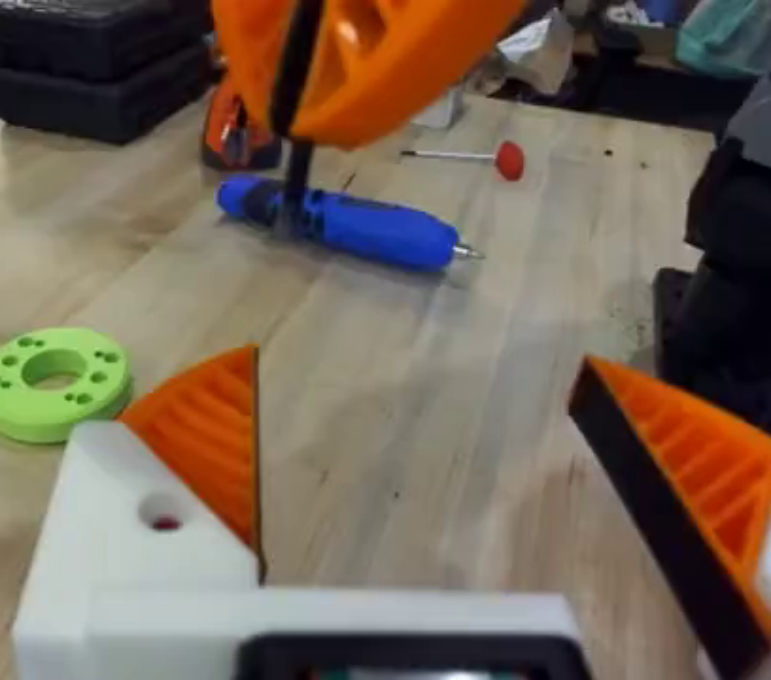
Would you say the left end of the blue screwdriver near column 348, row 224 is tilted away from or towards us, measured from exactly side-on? away from us
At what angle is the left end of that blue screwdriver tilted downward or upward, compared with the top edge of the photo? 14 degrees upward
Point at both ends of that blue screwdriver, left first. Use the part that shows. column 218, row 192 and column 482, row 257
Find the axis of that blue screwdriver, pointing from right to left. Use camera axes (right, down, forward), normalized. [-0.93, -0.30, 0.22]
